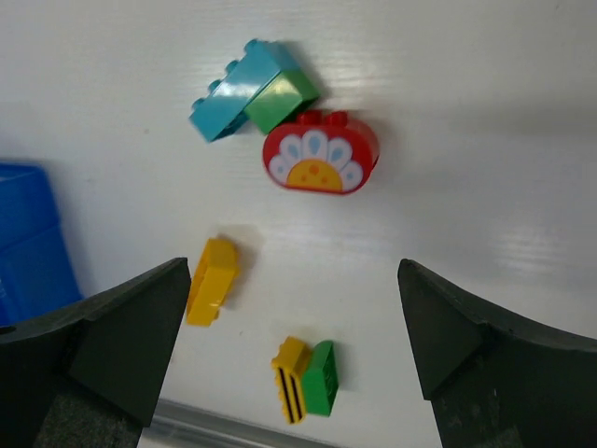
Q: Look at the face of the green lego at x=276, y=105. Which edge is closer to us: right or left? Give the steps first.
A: Normal (right, down, forward): [-0.31, 0.39, -0.87]
Result: right
